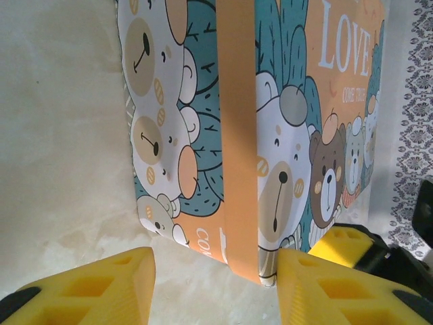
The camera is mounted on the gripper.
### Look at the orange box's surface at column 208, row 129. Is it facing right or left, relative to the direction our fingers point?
Left

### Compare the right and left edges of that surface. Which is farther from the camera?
Left

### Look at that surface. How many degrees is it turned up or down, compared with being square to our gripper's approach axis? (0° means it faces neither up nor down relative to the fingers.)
11° up

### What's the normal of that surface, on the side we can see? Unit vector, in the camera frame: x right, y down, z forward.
x=-0.66, y=0.18, z=-0.73

